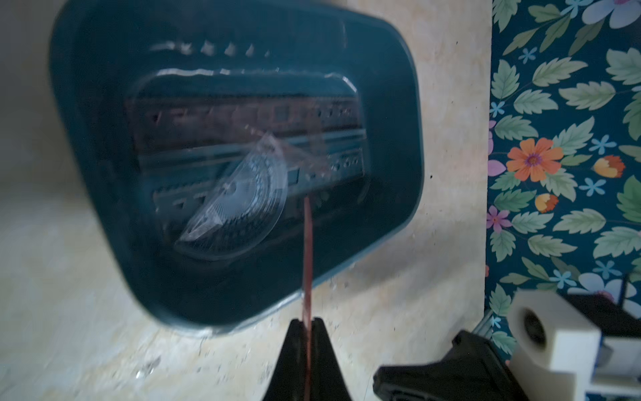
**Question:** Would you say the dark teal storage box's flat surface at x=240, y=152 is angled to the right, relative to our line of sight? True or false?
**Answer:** True

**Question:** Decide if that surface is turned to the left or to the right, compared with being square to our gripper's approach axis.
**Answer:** To the right

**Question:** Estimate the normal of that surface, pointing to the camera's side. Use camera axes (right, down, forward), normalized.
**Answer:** x=0.61, y=0.07, z=-0.79

